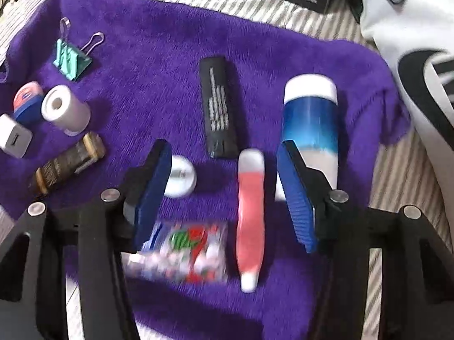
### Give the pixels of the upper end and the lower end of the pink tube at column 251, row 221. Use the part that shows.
column 251, row 149 and column 249, row 292

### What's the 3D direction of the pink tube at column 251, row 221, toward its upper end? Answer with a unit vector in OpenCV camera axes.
[0.02, -0.98, 0.20]

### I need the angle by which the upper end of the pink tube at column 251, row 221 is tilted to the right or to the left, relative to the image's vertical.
1° right

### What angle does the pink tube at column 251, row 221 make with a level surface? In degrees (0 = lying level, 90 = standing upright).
0°

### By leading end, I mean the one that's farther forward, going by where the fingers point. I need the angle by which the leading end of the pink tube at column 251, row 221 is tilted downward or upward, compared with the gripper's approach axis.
44° up

